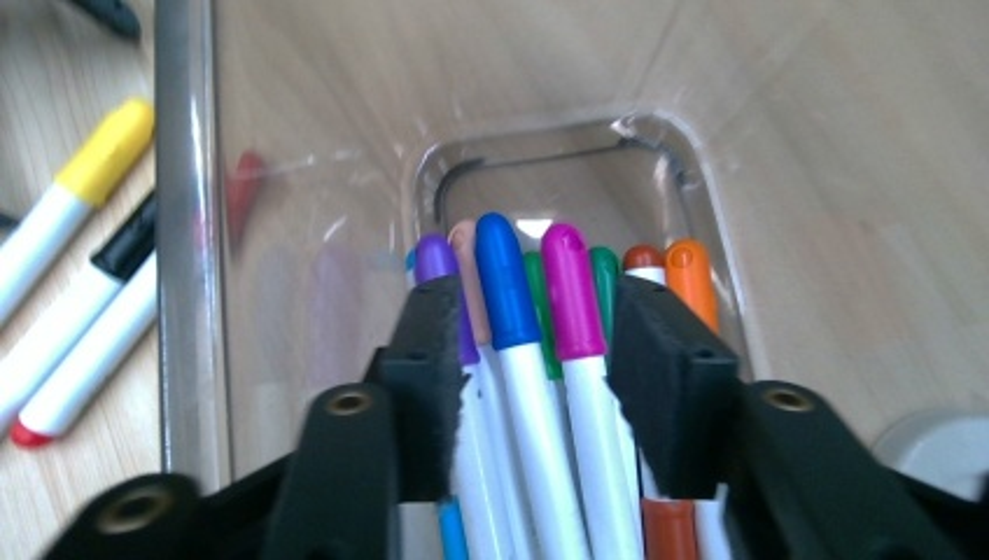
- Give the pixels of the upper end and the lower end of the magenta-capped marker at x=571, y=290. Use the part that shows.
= x=557, y=224 and x=584, y=357
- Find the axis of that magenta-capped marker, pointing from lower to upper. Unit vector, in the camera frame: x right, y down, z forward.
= x=-0.16, y=-0.96, z=0.21
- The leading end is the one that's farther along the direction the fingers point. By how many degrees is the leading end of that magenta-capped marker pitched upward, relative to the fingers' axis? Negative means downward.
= 60
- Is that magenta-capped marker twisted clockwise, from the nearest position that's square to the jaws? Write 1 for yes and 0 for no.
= 0
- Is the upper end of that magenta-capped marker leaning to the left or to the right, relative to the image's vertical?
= left
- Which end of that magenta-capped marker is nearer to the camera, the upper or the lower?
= lower
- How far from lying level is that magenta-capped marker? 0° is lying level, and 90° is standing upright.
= 2 degrees
